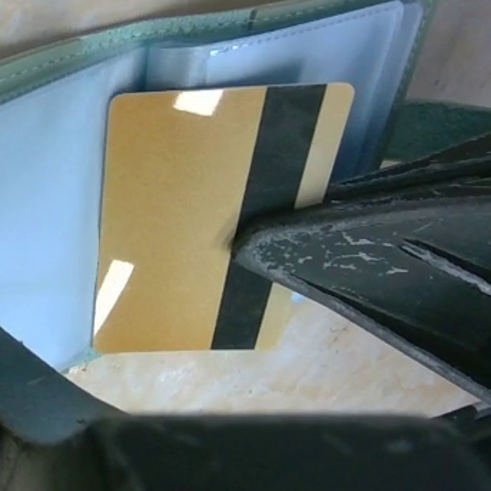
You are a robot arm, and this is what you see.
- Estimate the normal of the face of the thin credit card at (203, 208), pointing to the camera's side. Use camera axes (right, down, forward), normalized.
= (0.35, 0.55, -0.76)
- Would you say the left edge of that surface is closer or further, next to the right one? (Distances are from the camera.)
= Closer
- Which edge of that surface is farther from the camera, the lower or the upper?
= The lower edge
